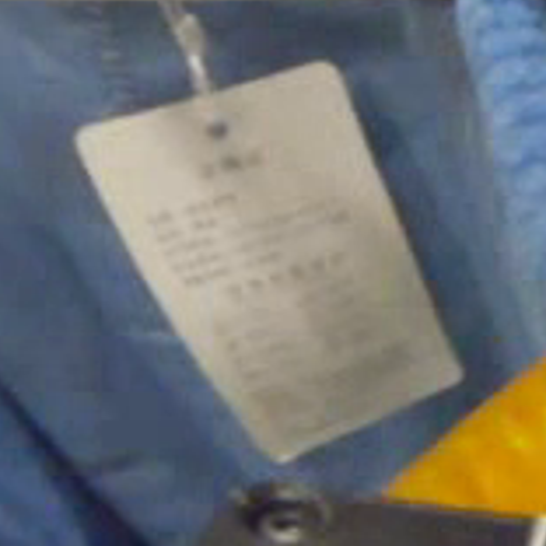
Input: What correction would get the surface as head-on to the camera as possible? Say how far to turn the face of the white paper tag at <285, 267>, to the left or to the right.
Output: turn it 6 degrees left
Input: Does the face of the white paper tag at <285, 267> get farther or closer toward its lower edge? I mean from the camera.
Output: farther
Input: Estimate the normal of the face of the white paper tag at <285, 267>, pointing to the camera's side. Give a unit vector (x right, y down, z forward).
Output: x=0.08, y=0.43, z=-0.90
